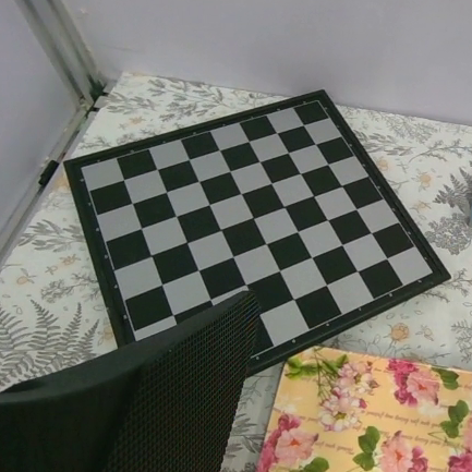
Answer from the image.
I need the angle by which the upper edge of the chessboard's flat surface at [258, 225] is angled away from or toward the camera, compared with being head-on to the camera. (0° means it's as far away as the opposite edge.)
away by 34 degrees
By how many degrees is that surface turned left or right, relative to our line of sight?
left by 8 degrees
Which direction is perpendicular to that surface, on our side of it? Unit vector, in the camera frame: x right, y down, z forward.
[-0.15, -0.53, -0.83]
